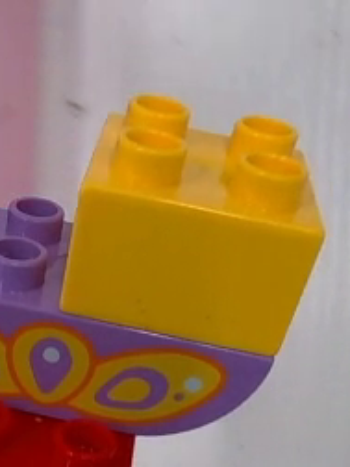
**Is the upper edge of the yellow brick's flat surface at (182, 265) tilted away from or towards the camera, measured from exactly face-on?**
Towards.

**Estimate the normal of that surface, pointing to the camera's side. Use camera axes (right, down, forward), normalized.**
[-0.06, 0.34, -0.94]

